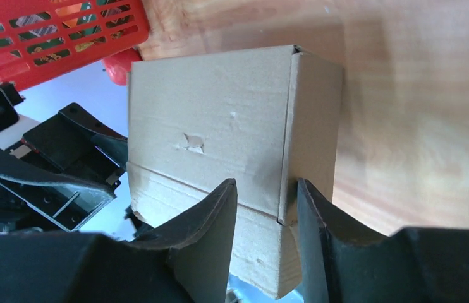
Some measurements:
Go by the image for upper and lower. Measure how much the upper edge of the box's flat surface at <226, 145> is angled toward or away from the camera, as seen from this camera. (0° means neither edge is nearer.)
toward by 5°
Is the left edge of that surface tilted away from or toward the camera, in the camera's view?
away
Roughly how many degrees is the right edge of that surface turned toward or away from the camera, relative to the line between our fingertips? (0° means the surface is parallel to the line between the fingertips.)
toward by 40°
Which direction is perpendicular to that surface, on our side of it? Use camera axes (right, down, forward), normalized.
[-0.73, 0.08, -0.68]
